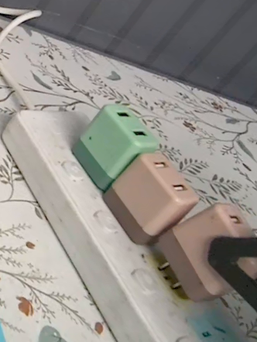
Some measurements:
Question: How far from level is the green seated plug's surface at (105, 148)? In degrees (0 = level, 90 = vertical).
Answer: 89°

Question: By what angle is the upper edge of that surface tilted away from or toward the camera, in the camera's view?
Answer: toward by 4°

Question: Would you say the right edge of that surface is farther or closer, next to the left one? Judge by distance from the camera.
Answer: closer

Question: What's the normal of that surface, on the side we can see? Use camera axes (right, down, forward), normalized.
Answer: (-0.60, 0.07, -0.79)

